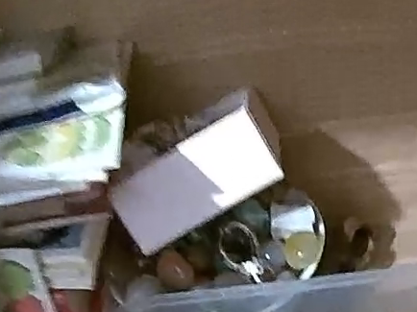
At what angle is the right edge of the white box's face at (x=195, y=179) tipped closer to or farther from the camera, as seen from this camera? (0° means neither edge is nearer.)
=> closer by 6 deg
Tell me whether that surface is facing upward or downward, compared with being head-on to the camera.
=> down
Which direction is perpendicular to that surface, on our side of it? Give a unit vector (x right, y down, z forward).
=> [-0.07, 0.29, -0.95]
